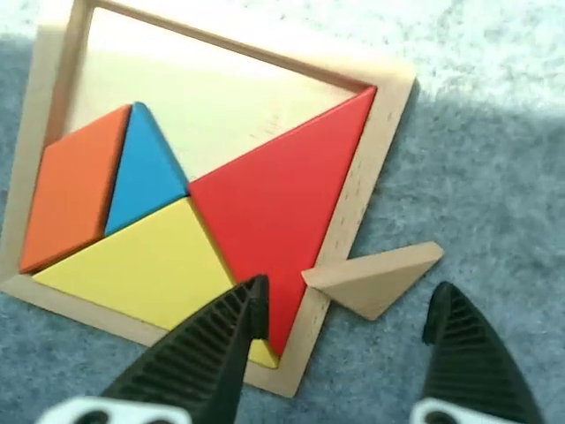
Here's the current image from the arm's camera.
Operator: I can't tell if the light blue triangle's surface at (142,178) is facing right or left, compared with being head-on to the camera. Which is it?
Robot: left
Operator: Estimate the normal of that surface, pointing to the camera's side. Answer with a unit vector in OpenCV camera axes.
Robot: [-0.16, 0.10, -0.98]
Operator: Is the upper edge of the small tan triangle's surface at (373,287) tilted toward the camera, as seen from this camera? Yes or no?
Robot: yes
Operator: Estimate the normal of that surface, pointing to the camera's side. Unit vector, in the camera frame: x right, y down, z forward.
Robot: [0.04, 0.33, -0.94]
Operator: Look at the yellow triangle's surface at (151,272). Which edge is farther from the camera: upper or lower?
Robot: lower
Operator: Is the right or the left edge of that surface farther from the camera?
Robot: left
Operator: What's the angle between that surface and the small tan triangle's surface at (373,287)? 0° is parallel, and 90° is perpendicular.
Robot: 15°
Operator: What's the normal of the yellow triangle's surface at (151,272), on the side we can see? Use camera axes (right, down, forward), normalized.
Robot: [-0.14, 0.15, -0.98]
